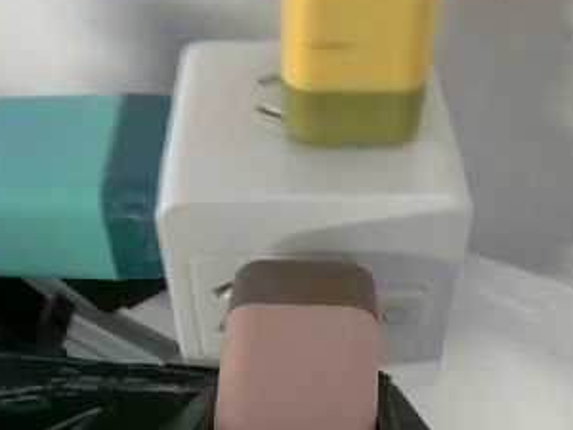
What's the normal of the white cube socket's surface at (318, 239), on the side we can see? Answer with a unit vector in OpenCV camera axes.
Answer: (-0.07, 0.57, -0.82)
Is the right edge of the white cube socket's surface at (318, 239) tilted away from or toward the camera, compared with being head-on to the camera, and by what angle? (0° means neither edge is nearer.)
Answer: 3 deg toward
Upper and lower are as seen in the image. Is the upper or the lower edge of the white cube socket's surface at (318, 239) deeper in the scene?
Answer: lower
